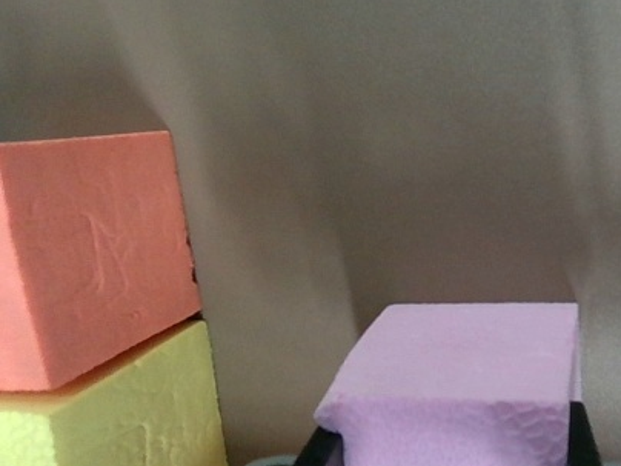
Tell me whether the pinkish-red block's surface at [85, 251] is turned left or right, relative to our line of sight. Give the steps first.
Normal (right, down, forward): [0.88, -0.03, -0.47]
Result: Right
